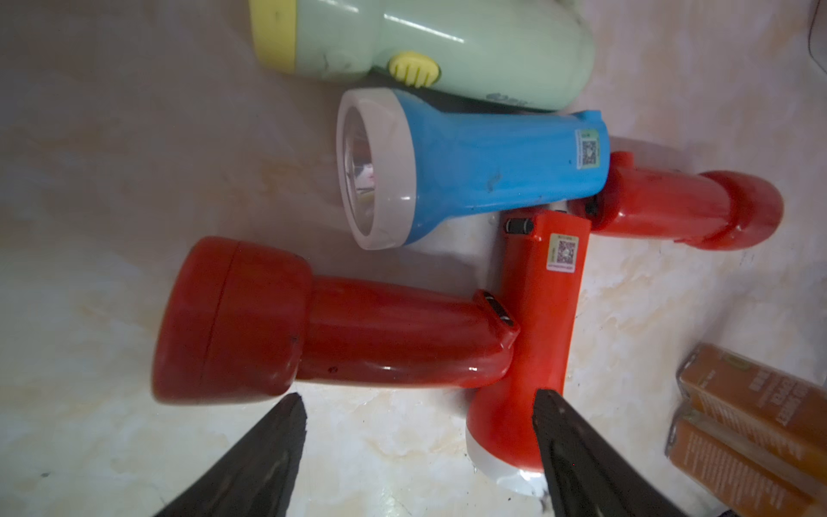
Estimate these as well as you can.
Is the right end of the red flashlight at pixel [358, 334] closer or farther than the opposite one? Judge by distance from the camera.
Farther.
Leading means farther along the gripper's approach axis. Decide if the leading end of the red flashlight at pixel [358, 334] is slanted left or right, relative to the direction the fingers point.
Right.
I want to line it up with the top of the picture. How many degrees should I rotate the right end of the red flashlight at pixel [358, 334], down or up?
Turn it up by 4 degrees.
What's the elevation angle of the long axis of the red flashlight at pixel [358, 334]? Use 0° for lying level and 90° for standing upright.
6 degrees.
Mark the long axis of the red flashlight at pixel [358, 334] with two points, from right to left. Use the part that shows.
[520, 346] and [163, 319]
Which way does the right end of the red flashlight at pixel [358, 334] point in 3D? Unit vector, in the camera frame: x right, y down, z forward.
x=0.85, y=0.19, z=0.49
